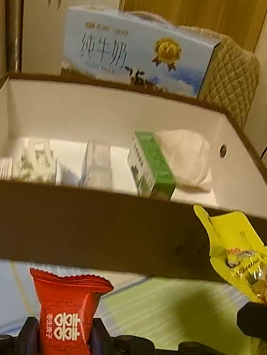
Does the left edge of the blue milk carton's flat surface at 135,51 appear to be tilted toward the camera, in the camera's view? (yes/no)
no
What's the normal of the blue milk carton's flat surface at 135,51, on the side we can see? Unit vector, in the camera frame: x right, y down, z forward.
x=-0.37, y=0.49, z=-0.79
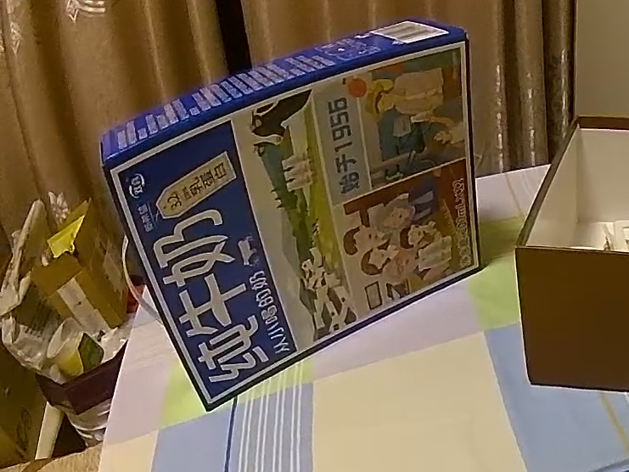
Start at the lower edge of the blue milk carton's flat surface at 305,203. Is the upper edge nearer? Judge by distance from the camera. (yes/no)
yes
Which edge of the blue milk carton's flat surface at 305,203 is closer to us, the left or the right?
left
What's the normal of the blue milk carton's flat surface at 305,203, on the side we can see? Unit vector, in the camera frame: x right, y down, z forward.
x=0.33, y=0.37, z=-0.87
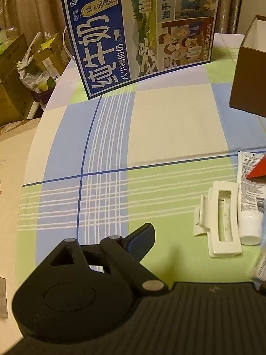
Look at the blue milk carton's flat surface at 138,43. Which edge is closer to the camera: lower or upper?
upper
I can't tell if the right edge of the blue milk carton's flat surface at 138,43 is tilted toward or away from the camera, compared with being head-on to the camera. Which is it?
away
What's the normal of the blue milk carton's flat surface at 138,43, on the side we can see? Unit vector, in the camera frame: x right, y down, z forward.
x=0.35, y=0.78, z=-0.53
